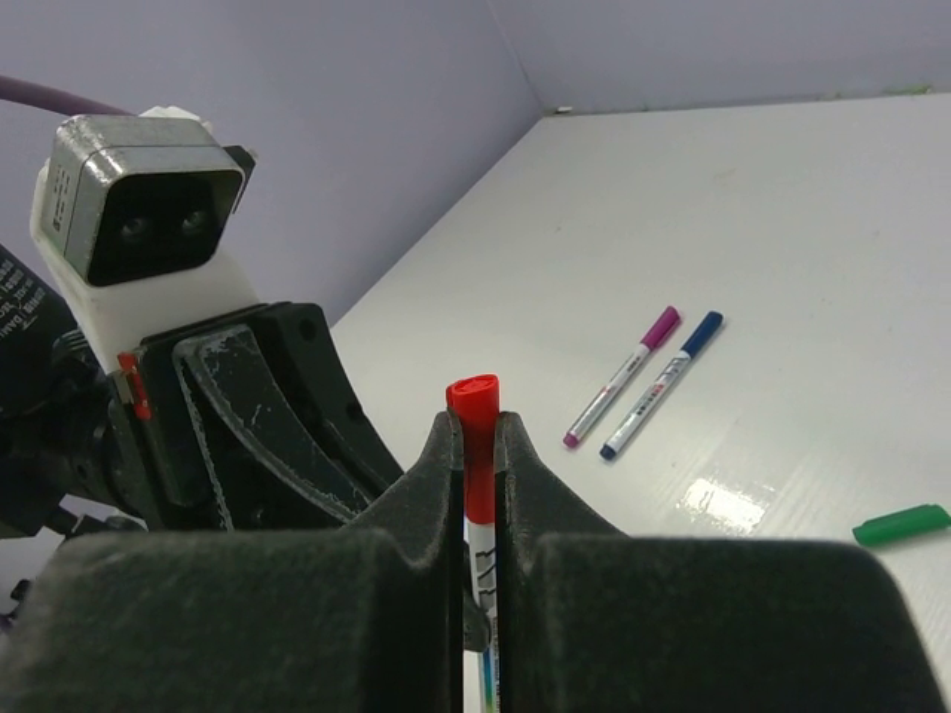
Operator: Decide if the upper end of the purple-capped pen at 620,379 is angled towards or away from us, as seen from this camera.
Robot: Away
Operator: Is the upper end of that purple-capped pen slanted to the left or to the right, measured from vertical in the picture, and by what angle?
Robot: 40° right
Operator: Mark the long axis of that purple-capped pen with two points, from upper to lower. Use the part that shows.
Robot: 677,310 and 566,445
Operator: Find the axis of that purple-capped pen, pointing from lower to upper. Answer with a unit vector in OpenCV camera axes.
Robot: (0.66, -0.72, 0.21)
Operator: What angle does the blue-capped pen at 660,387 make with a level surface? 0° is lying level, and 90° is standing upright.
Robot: 1°
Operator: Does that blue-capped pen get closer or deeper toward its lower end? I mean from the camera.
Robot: Closer
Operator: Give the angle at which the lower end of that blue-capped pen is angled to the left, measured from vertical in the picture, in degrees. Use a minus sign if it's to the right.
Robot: 38
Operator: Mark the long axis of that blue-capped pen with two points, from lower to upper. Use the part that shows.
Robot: 604,458 and 718,312
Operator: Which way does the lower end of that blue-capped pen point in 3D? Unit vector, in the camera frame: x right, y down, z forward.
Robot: (-0.65, 0.73, -0.21)
